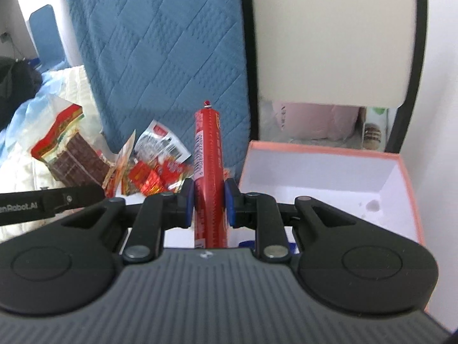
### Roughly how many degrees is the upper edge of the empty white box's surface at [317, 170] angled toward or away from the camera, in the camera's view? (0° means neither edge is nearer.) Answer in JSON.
{"direction": "toward", "degrees": 46}

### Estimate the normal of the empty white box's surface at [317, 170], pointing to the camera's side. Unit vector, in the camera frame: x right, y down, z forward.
x=-0.17, y=0.71, z=-0.68

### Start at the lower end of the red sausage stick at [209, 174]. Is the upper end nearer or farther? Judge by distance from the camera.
Farther.

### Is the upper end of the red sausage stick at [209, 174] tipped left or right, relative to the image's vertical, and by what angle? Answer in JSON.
{"direction": "left", "degrees": 2}

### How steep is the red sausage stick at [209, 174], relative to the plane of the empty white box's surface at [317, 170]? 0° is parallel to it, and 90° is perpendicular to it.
72°.

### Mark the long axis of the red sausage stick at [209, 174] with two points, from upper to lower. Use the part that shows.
[206, 100] and [212, 248]

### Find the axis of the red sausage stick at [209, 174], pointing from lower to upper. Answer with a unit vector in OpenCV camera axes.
x=-0.08, y=-0.84, z=0.53

